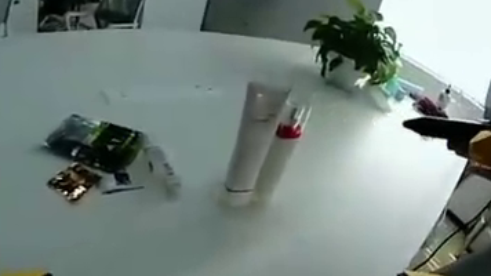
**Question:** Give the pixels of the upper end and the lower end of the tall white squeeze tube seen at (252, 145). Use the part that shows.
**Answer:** (270, 84) and (233, 205)

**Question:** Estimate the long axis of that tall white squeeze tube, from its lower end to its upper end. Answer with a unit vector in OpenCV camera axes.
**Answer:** (0.24, -0.85, -0.47)

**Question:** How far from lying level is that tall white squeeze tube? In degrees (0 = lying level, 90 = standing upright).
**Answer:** 87 degrees

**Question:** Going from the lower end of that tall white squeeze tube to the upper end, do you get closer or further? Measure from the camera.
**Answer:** Closer

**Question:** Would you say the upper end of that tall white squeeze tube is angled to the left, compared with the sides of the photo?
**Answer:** No

